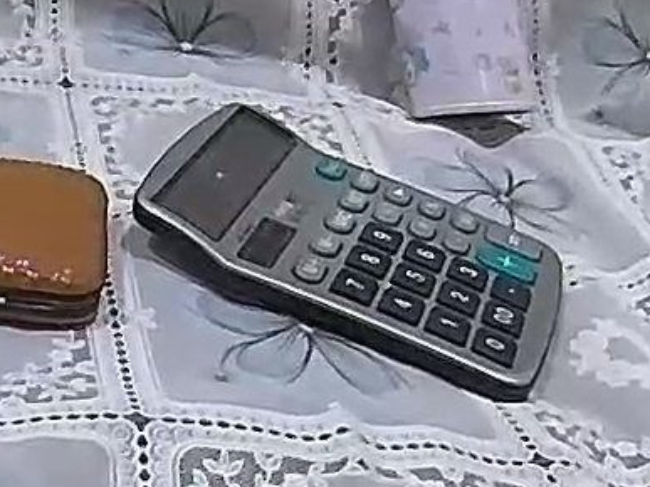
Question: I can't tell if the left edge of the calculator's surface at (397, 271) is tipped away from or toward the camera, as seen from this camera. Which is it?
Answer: Toward.

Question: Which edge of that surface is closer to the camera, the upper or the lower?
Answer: Lower.

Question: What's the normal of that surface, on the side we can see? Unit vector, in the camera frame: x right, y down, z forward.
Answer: x=0.25, y=-0.84, z=-0.48

